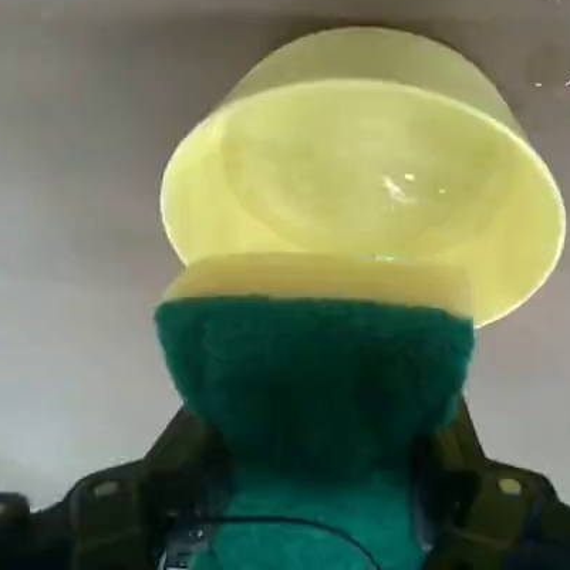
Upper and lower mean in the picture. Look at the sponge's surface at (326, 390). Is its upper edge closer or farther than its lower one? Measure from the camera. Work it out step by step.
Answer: Normal (right, down, forward): (-0.15, 0.40, -0.90)
Result: closer
